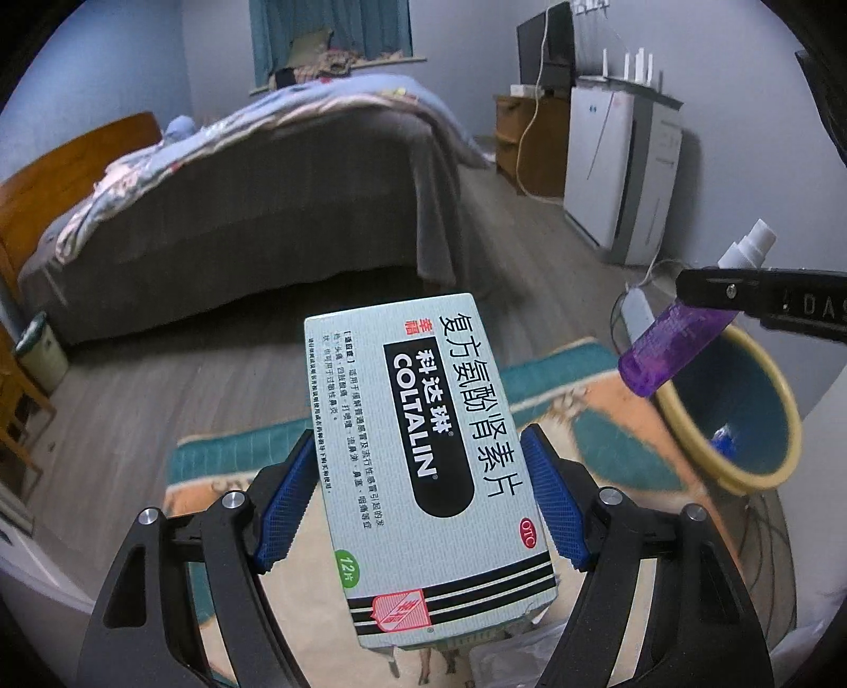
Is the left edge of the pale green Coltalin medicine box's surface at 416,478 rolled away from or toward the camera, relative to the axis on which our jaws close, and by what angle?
Toward by 3 degrees
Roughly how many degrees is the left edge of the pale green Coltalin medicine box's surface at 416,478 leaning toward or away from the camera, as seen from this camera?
Toward by 3 degrees
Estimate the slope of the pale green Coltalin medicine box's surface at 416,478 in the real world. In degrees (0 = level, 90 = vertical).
17 degrees
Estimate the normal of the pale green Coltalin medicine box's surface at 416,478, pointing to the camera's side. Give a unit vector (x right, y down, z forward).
x=0.07, y=-0.50, z=-0.87
